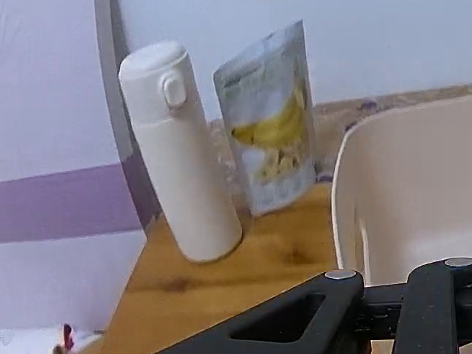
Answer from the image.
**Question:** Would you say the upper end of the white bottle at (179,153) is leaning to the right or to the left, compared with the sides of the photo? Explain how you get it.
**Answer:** Ends: upper (151,45); lower (217,258)
Result: Left.

